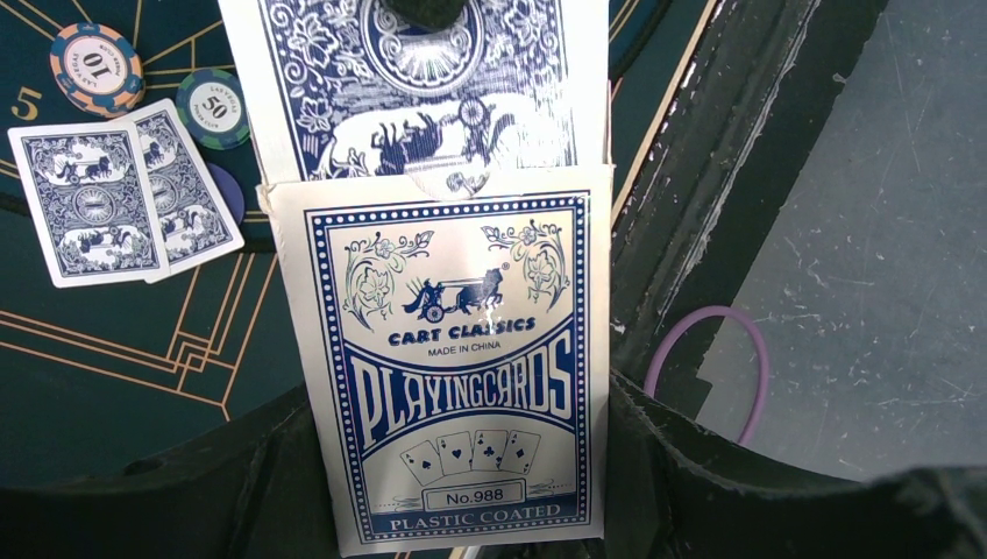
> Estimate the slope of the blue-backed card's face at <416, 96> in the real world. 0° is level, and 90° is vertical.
1 degree.
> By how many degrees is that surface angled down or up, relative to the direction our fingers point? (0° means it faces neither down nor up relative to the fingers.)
Up by 36 degrees.
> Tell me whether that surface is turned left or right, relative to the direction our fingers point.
Right.
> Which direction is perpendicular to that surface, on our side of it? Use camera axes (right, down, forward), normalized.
x=0.19, y=0.21, z=-0.96
